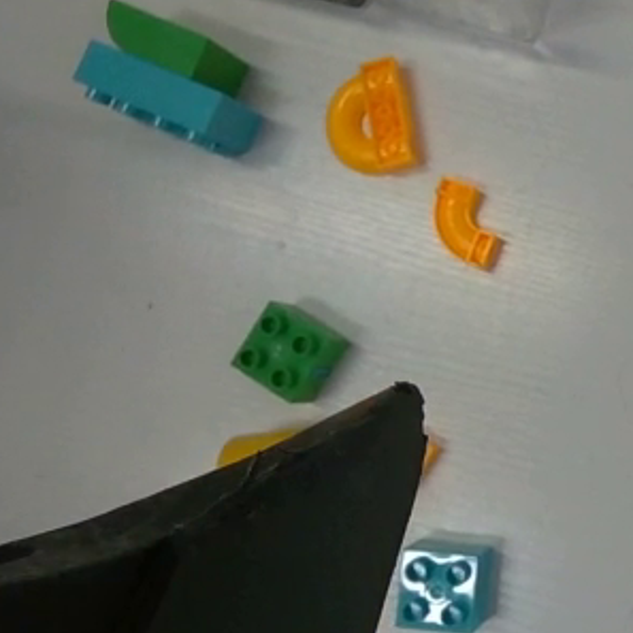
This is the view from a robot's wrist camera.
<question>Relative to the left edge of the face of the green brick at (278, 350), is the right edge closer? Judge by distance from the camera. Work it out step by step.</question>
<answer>Normal (right, down, forward): (-0.40, -0.10, -0.91)
Result: Yes.</answer>
